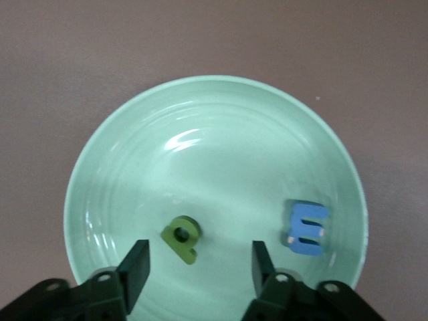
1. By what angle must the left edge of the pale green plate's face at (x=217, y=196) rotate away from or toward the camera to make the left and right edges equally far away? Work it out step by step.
Normal (right, down, forward): [-0.05, 0.08, -1.00]
Result: Turn it 2° toward the camera.
